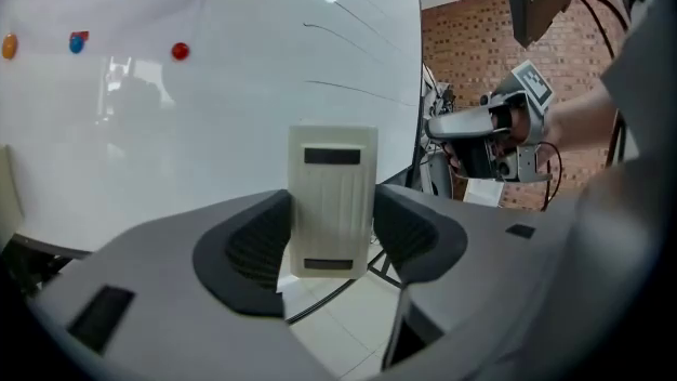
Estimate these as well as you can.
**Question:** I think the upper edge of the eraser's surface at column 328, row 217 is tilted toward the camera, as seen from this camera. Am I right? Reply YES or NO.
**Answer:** YES

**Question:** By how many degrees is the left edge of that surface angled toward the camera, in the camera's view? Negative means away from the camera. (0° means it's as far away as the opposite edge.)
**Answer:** 0

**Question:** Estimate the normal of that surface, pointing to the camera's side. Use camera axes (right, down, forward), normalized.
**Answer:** [0.06, 0.41, -0.91]

